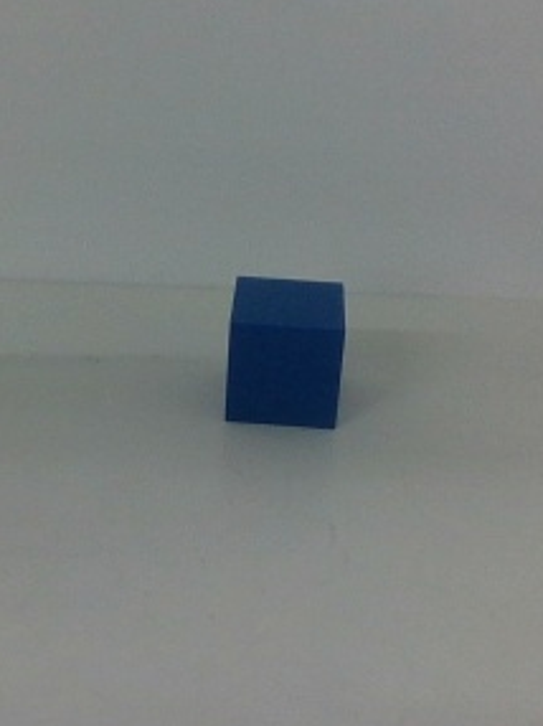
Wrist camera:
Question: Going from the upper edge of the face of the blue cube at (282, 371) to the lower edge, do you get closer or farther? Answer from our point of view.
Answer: Farther

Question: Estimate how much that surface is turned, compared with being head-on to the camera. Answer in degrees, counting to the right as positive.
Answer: -1

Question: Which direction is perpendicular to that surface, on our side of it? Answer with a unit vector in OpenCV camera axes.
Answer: x=-0.02, y=0.59, z=-0.80

